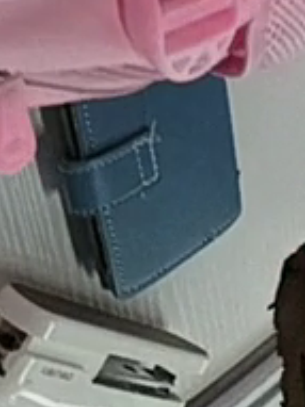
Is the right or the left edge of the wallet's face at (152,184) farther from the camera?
right

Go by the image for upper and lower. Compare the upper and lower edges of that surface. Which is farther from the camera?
lower

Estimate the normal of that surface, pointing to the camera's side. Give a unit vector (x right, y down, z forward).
x=0.68, y=0.28, z=-0.68

